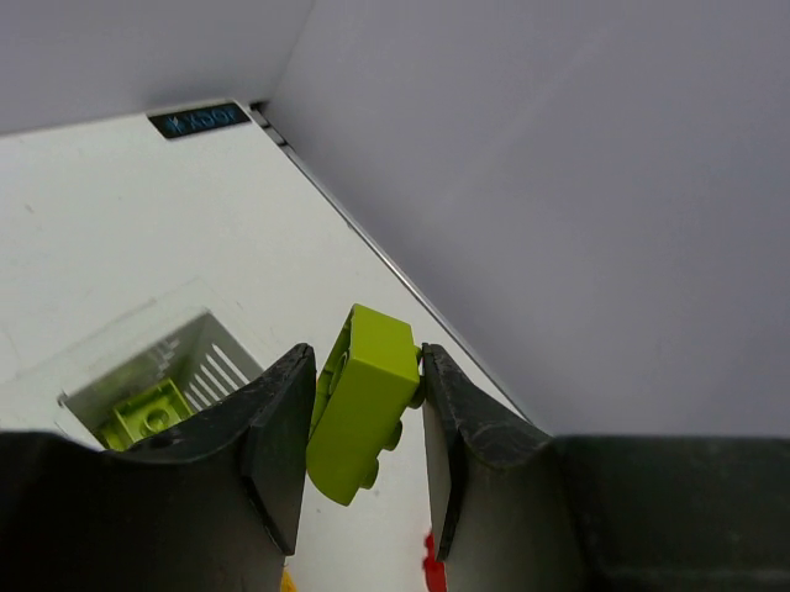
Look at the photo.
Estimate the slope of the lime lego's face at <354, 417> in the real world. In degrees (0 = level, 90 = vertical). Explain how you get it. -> Normal (right, down, forward): x=0.01, y=0.35, z=-0.94
Up: x=0.53, y=-0.52, z=-0.67
Result: 63°.
